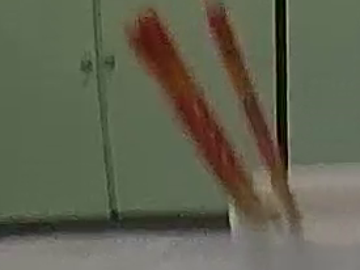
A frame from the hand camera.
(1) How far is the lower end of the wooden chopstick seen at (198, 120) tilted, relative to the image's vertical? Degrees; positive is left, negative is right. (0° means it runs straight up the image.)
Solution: -31
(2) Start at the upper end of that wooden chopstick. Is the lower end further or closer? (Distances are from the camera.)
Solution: further
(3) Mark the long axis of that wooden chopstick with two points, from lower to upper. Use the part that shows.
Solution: (261, 226) and (136, 15)
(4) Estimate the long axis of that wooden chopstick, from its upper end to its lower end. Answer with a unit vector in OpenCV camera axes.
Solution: x=0.46, y=0.75, z=0.47
